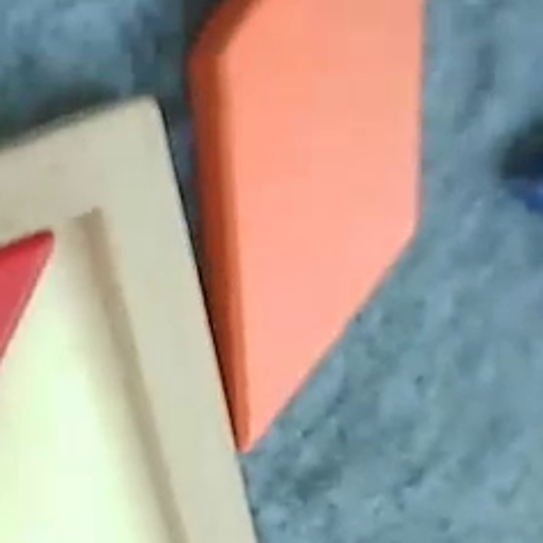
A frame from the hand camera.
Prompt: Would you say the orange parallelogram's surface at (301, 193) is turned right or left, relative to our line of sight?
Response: right

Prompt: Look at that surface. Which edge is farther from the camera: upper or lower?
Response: the lower edge

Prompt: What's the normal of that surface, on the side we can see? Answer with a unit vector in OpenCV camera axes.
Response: x=0.46, y=0.22, z=-0.86

